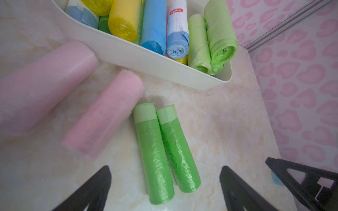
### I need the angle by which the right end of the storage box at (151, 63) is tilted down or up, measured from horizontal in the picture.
down by 20 deg

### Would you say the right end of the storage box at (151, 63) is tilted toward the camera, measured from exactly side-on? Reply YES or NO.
NO

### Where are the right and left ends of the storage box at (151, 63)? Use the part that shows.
(225, 90) and (50, 26)

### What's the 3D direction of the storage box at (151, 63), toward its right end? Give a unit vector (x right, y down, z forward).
[0.84, 0.16, 0.51]

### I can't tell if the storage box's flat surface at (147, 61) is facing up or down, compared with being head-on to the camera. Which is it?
down

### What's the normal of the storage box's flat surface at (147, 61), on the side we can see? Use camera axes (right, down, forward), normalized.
[-0.01, 0.96, -0.27]

